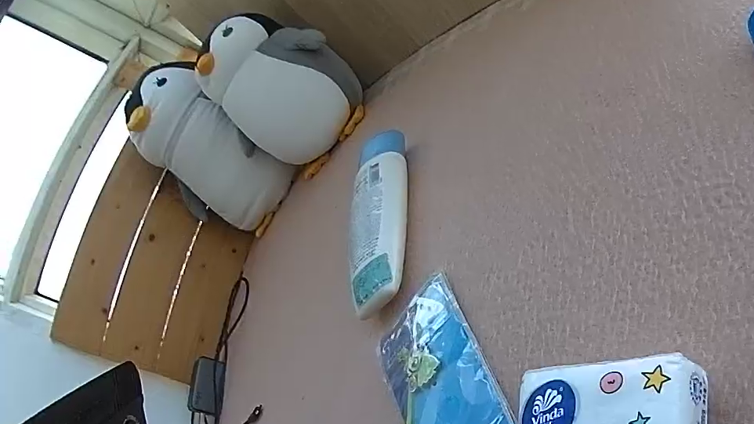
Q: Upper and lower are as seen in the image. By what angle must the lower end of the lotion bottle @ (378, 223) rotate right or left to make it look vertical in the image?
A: Turn it right by 3°.
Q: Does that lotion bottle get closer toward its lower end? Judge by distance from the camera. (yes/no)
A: Yes.
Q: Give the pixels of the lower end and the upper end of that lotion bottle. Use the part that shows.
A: (376, 318) and (386, 130)
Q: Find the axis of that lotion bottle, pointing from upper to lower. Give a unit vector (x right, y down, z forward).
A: x=-0.02, y=0.75, z=-0.66
